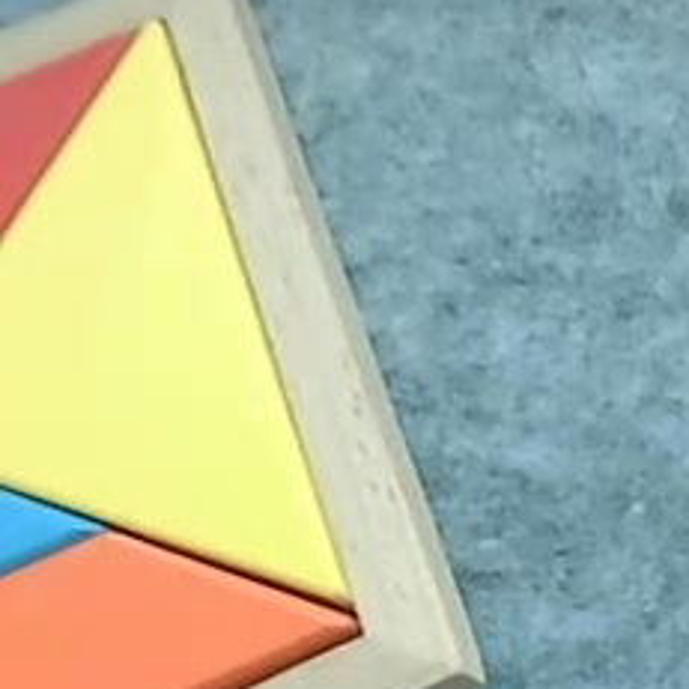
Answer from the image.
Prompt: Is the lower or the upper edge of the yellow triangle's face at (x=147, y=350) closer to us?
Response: The lower edge.

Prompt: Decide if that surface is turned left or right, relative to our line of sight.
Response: Left.

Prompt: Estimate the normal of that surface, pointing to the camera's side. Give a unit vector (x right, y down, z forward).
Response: (-0.42, -0.48, -0.77)

